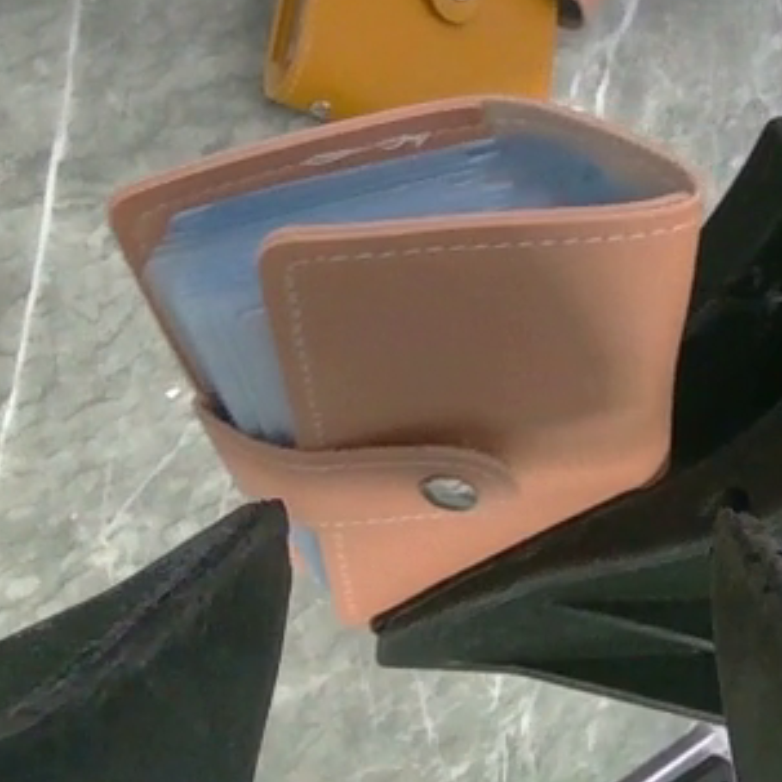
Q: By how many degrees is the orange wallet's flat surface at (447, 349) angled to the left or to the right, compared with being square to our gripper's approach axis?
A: 6° right
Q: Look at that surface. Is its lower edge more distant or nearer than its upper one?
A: more distant
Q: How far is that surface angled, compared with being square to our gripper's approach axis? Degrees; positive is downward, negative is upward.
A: -4
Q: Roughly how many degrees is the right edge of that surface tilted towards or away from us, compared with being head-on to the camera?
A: 3° away
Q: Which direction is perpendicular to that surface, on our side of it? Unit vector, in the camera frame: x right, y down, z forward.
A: [0.01, 0.73, -0.69]
